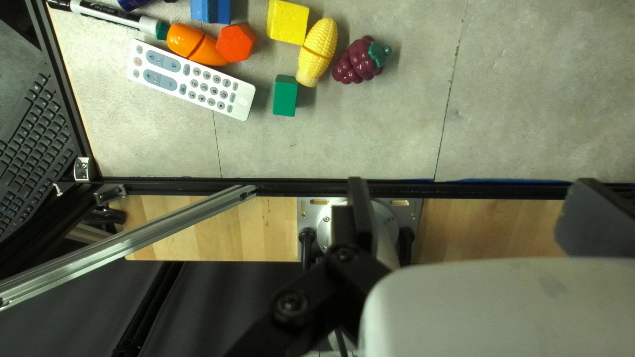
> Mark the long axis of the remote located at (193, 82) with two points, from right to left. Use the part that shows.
(251, 106) and (126, 55)
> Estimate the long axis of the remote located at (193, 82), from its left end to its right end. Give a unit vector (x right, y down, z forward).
(0.92, 0.36, 0.16)
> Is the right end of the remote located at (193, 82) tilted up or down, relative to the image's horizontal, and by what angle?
Down by 22 deg.
